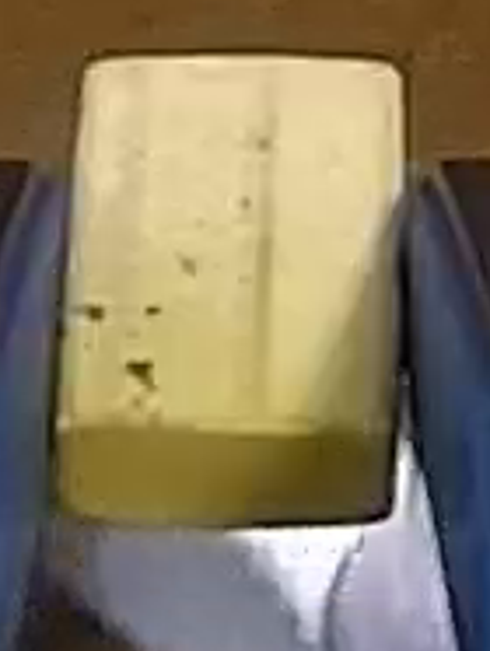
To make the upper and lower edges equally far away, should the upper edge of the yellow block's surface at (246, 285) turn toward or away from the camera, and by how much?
Turn it 40 deg toward the camera.
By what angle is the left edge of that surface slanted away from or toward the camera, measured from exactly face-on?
0 deg.
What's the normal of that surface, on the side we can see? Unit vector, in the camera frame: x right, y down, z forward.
(0.00, -0.63, -0.77)
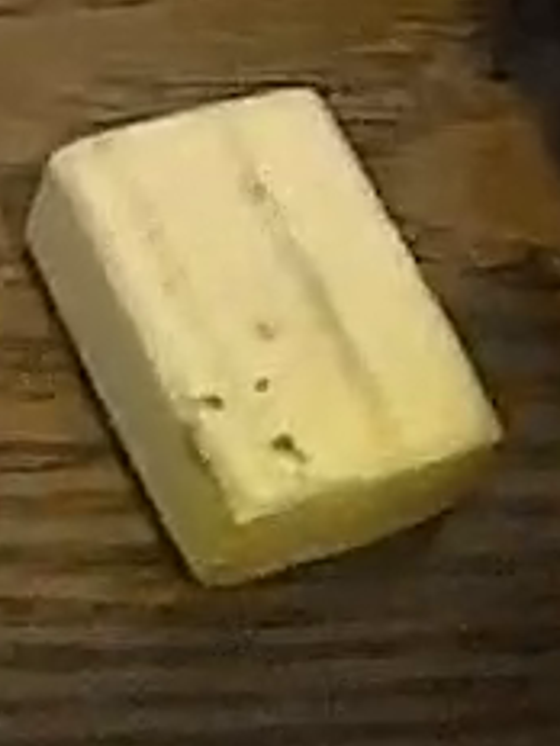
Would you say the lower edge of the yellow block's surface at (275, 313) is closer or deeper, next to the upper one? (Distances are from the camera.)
Closer.
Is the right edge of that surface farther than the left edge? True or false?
True.
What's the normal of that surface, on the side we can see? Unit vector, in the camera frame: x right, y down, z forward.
(0.23, -0.51, -0.83)
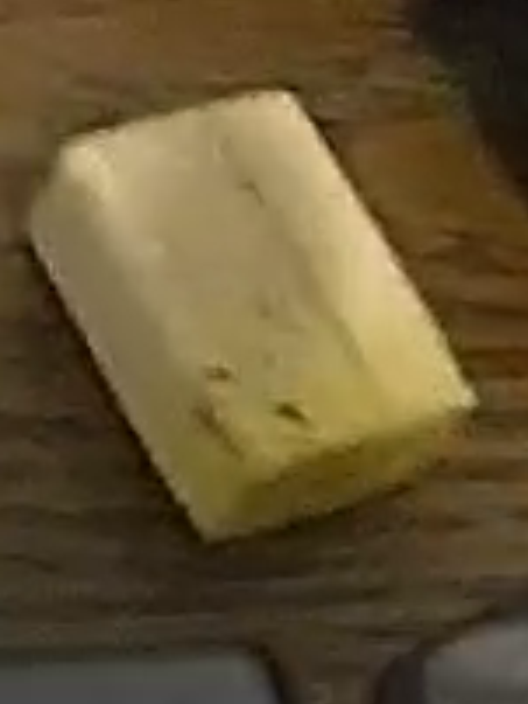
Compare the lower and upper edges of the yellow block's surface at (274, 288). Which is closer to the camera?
Lower.
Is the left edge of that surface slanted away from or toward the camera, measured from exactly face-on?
Toward.
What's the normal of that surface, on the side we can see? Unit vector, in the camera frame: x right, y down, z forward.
(0.31, -0.51, -0.80)
